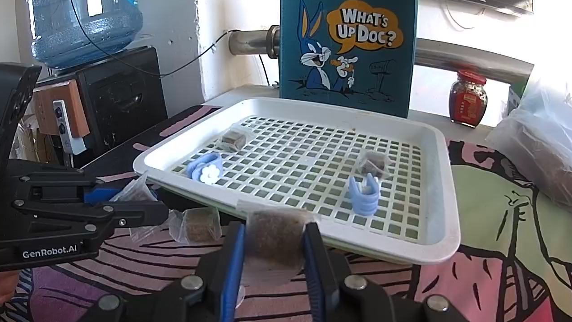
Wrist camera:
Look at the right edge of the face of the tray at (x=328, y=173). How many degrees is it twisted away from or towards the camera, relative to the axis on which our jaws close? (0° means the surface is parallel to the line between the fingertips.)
2° towards the camera
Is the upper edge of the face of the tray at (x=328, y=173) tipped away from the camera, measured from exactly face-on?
yes
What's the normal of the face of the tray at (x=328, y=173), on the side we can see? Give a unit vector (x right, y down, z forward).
x=0.00, y=-0.87, z=-0.50
